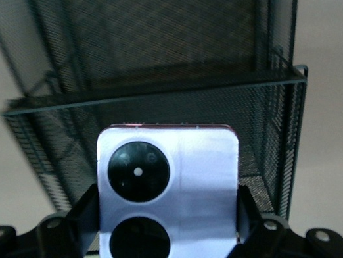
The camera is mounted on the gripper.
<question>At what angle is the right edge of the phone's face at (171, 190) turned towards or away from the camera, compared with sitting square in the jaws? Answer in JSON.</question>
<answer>{"direction": "away", "degrees": 1}</answer>
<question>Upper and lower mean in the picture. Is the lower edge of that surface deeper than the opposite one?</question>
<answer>Yes.</answer>
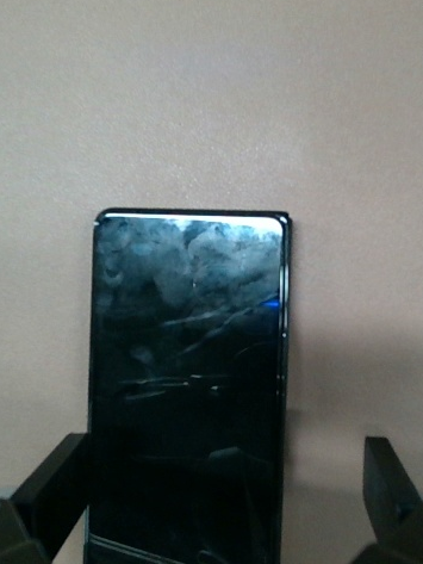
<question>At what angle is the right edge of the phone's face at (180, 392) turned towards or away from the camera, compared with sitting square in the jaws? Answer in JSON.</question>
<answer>{"direction": "towards", "degrees": 6}</answer>
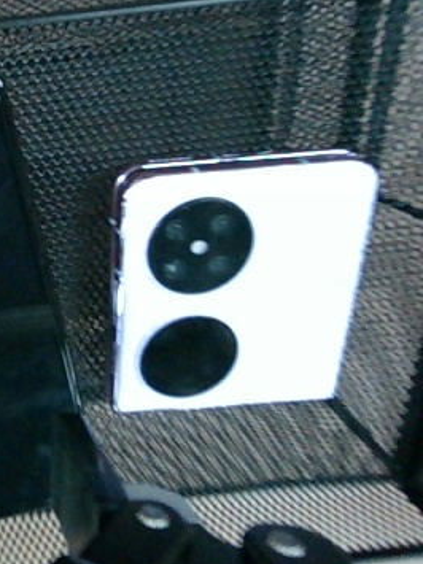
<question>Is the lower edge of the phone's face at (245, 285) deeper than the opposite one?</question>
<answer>Yes.</answer>
